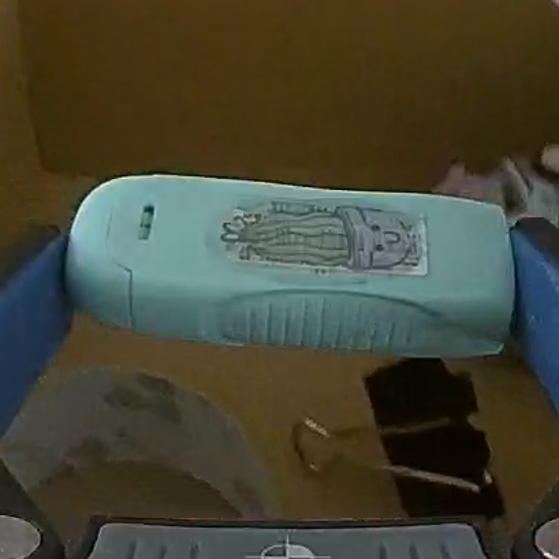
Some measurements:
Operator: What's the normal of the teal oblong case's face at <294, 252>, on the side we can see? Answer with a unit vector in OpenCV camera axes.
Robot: x=0.04, y=-0.60, z=-0.80
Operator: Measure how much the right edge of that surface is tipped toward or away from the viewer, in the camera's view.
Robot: 4° away from the viewer
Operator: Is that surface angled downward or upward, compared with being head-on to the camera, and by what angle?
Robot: 38° upward
